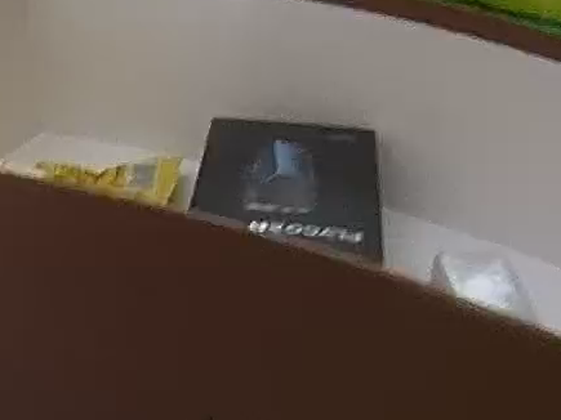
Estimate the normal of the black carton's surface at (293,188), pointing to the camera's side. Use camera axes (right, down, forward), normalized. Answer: [0.04, -0.87, -0.48]
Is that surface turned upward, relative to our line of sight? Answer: yes
